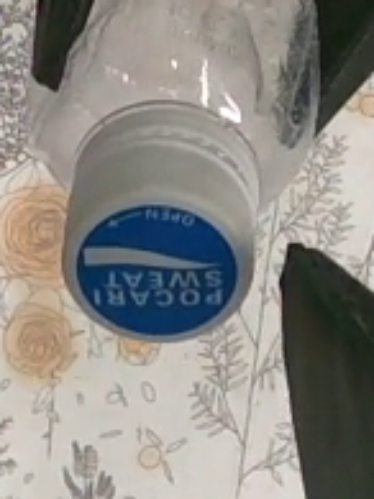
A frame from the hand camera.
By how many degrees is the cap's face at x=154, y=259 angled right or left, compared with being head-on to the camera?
3° left.
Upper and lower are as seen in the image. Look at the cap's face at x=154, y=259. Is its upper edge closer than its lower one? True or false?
True.
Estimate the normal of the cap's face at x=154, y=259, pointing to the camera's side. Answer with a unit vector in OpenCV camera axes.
x=-0.02, y=0.58, z=-0.81
